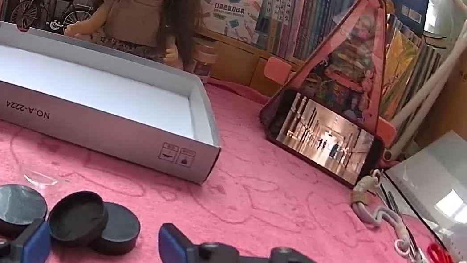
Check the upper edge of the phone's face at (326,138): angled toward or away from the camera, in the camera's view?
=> away
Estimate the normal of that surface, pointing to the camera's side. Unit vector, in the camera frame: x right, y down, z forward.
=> x=-0.06, y=-0.17, z=-0.98
